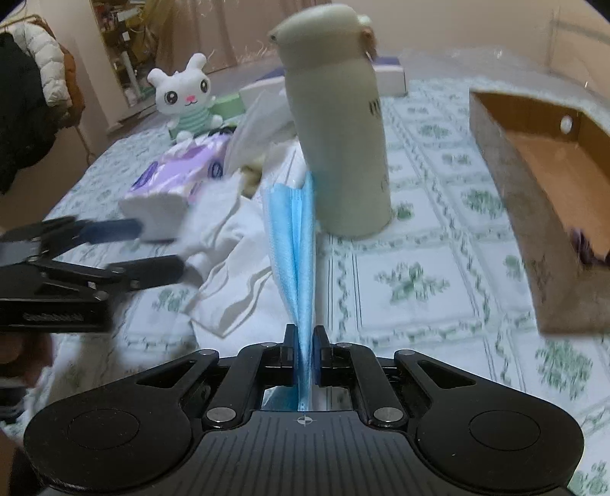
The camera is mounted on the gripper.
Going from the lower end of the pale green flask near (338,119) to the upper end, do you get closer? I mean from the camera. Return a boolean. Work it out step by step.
Ends: upper (310,7); lower (359,237)
Axis, lower to upper (right, down, forward): x=-0.23, y=-0.74, z=-0.63
Result: True
